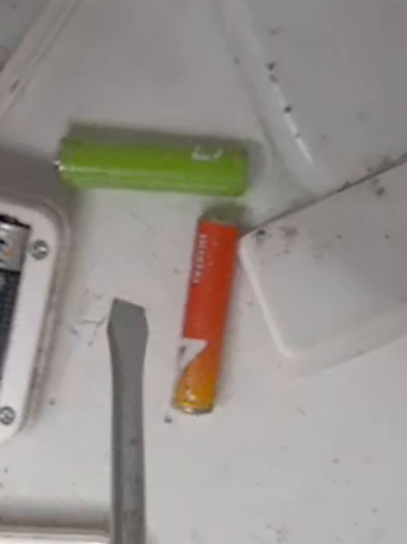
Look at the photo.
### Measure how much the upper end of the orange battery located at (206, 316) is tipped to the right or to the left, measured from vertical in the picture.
to the right by 8°

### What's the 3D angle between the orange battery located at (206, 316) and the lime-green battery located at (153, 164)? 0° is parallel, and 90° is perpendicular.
86°

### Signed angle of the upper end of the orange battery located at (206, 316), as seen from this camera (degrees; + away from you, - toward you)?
0

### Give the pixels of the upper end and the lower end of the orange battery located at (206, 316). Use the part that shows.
(219, 217) and (192, 413)

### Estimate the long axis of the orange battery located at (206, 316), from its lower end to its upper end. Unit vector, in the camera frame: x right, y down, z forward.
x=0.14, y=-0.99, z=0.04

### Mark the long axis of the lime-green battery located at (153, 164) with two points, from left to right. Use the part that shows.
(56, 157) and (249, 171)

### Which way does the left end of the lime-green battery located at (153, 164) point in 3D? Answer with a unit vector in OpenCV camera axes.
x=-1.00, y=-0.07, z=-0.06

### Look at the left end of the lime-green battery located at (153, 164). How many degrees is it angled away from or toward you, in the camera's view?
0°

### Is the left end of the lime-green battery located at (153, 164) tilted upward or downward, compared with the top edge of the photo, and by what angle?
upward by 4°

